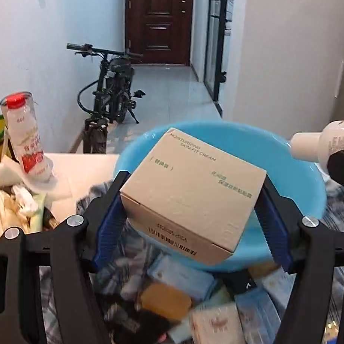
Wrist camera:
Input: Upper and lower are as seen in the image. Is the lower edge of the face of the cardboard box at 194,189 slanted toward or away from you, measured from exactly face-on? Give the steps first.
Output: Normal (right, down, forward): x=0.05, y=-0.50, z=-0.87
Result: Toward me
